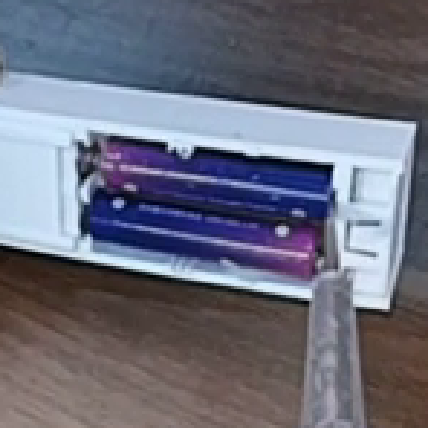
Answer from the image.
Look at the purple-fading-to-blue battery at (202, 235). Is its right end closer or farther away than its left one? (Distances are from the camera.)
Closer
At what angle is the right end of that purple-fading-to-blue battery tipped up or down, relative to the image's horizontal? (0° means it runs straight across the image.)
Down by 10°
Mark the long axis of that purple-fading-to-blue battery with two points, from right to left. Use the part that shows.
(319, 255) and (87, 213)
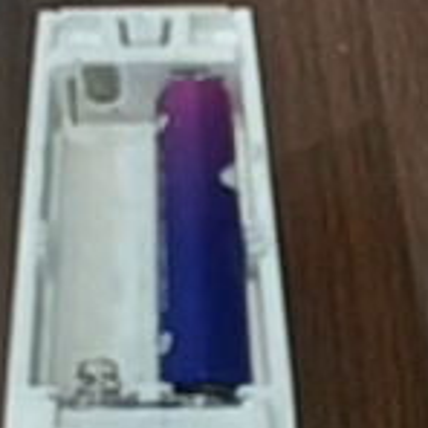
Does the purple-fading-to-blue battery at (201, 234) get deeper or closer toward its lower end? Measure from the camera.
Closer
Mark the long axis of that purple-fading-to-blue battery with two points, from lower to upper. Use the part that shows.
(205, 392) and (195, 76)
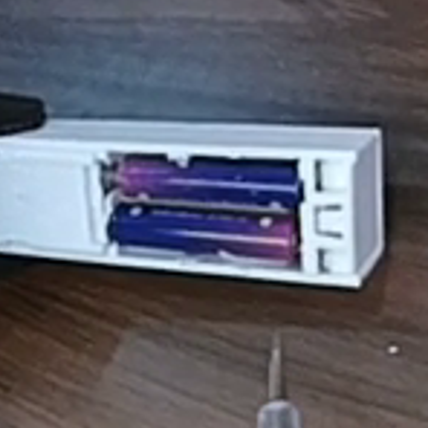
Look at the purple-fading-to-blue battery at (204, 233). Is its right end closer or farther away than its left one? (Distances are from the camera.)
Closer
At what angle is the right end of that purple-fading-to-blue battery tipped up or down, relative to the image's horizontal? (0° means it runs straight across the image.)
Down by 6°
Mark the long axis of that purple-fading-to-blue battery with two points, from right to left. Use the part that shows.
(297, 242) and (110, 223)
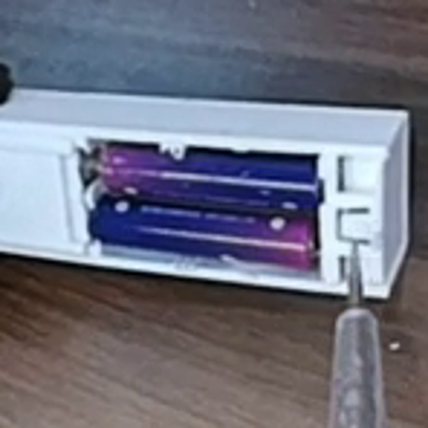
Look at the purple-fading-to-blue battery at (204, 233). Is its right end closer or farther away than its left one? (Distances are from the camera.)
Closer
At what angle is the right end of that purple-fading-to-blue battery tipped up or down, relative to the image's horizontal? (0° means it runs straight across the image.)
Down by 6°
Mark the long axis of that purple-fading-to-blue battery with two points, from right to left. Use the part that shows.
(318, 244) and (89, 220)
